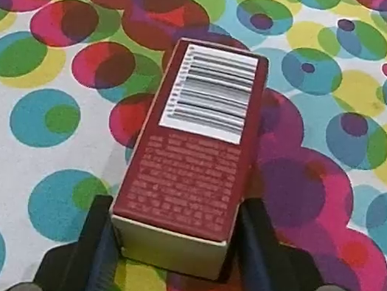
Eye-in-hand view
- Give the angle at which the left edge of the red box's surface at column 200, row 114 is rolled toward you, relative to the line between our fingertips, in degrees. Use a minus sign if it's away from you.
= 2
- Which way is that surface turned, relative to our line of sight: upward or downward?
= up
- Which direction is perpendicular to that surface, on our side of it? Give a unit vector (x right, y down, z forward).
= (0.07, -0.51, -0.86)
